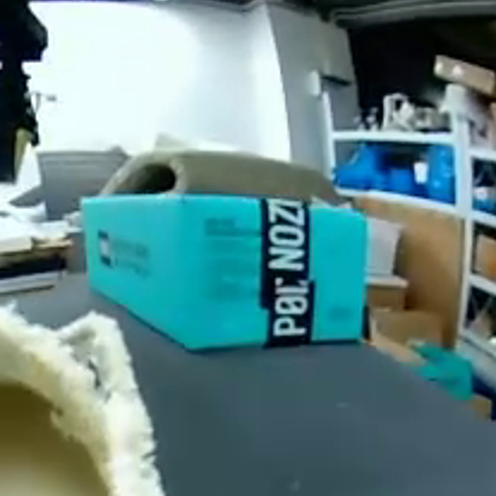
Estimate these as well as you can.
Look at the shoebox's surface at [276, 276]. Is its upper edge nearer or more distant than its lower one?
nearer
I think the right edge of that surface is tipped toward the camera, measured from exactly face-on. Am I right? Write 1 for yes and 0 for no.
0
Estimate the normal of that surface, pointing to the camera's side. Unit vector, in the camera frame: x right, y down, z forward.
(0.53, 0.12, -0.84)
